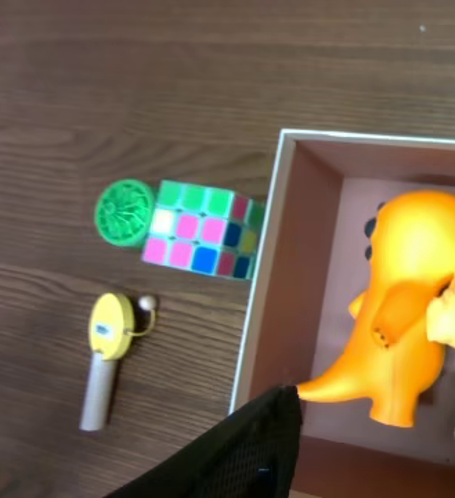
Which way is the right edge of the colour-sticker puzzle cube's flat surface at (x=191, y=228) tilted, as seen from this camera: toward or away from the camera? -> Toward.
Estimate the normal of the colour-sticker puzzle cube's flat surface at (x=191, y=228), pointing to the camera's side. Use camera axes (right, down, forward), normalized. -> x=-0.56, y=-0.14, z=-0.82
